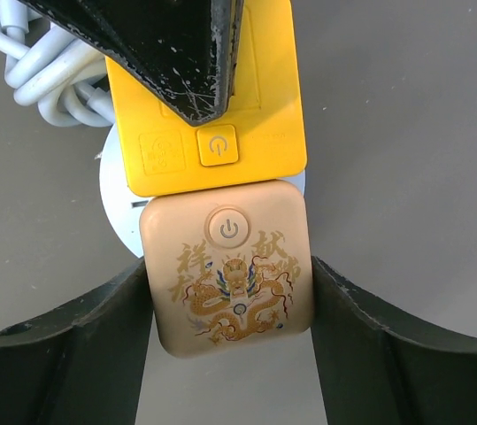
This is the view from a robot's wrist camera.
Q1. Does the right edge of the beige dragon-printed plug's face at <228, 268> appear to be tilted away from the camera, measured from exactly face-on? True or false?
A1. true

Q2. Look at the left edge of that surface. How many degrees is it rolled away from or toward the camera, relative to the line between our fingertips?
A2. toward by 9°

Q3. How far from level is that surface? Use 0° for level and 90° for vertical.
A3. 1°

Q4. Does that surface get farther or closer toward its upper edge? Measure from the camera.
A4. closer

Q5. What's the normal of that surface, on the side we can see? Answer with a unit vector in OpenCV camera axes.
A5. x=0.16, y=0.12, z=-0.98

